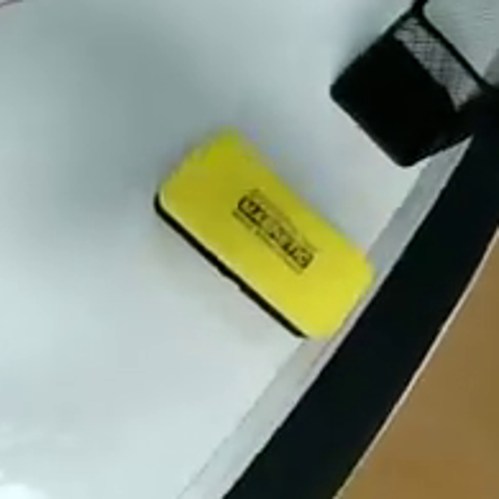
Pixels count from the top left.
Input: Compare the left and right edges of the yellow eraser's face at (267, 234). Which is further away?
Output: right
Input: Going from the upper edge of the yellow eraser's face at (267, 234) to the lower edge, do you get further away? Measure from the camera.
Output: no
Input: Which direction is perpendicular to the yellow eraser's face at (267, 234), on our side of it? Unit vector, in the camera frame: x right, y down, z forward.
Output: x=0.30, y=-0.16, z=-0.94
